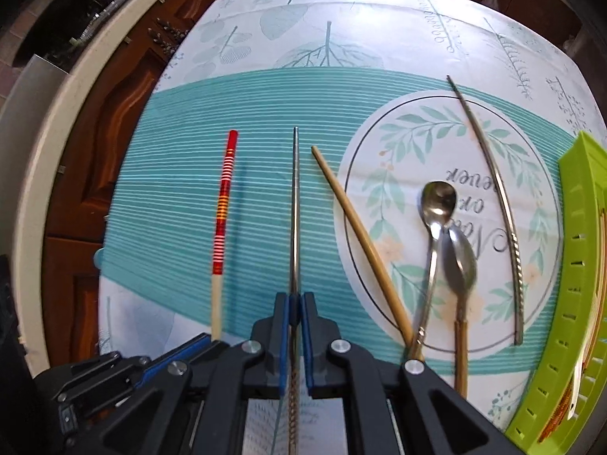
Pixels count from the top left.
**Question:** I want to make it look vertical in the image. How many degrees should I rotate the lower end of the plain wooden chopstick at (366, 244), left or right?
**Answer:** turn it left by 27 degrees

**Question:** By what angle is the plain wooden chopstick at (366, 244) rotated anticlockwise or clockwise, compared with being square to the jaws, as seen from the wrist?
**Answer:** anticlockwise by 28 degrees

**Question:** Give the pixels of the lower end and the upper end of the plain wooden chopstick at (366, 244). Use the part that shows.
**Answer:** (412, 345) and (312, 146)

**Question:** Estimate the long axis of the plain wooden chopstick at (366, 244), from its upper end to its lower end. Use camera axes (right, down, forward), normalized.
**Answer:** x=0.42, y=0.87, z=-0.24

